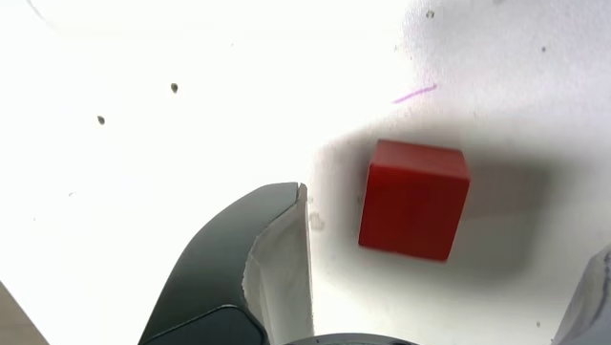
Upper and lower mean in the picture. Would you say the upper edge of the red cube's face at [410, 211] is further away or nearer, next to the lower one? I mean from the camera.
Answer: nearer
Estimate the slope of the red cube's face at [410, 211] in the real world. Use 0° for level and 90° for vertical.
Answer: 2 degrees
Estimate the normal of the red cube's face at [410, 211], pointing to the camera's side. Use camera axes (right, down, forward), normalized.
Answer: x=-0.25, y=0.37, z=-0.89
